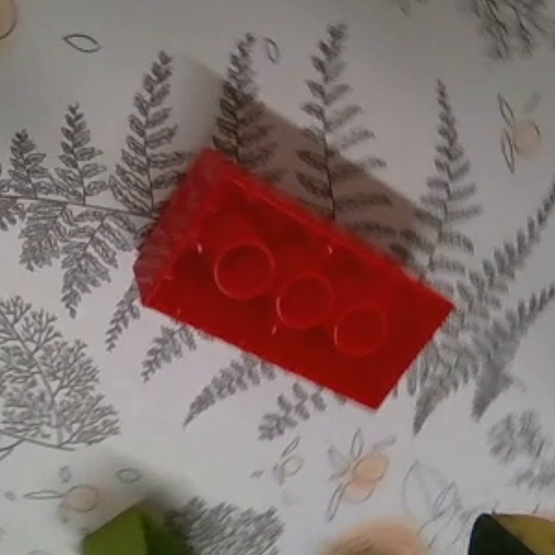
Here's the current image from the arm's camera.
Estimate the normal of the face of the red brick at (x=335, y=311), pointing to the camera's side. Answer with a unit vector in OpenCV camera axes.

[0.30, 0.36, -0.88]

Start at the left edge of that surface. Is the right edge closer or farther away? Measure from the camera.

farther away

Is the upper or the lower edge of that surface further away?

lower

